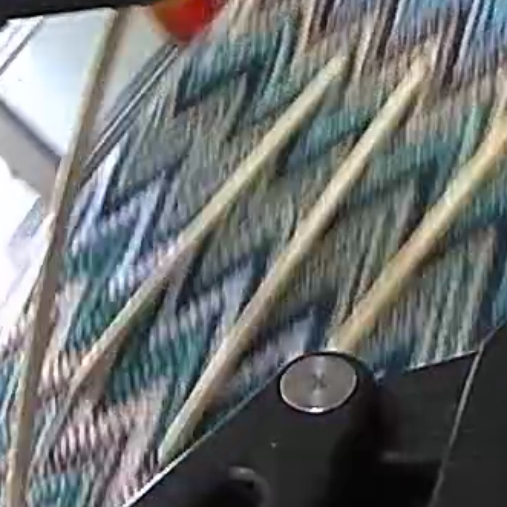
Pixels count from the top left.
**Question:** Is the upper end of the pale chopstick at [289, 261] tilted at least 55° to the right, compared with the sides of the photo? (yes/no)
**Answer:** no

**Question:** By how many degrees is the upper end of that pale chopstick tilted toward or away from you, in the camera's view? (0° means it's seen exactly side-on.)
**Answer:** 1° away

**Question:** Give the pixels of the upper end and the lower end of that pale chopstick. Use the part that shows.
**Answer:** [427, 63] and [162, 460]

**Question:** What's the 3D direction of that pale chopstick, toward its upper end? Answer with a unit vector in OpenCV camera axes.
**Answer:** x=0.59, y=-0.81, z=0.01

